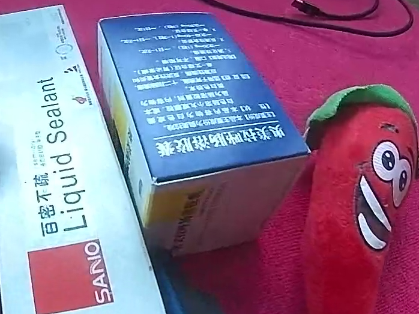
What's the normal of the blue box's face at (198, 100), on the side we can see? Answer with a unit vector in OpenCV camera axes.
x=0.19, y=-0.62, z=-0.76
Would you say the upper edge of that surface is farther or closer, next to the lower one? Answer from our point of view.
farther
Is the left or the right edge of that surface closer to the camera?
left
